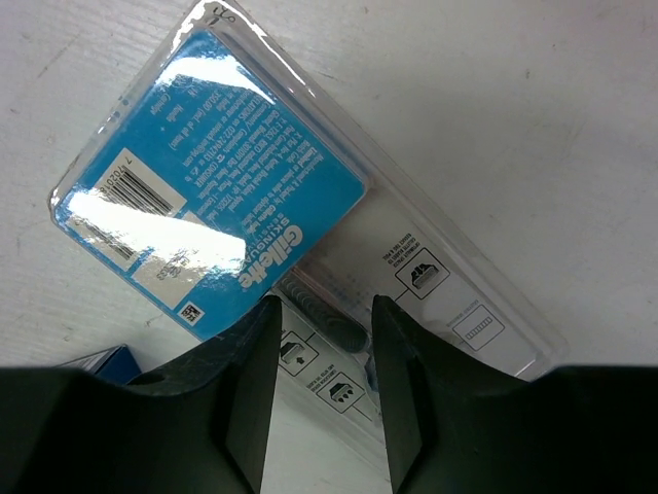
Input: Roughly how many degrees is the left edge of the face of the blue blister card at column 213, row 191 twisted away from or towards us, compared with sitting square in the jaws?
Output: 2° towards
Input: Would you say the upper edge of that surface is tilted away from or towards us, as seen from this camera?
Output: towards
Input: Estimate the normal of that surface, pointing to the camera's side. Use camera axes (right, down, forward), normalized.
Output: [0.04, 0.29, -0.96]
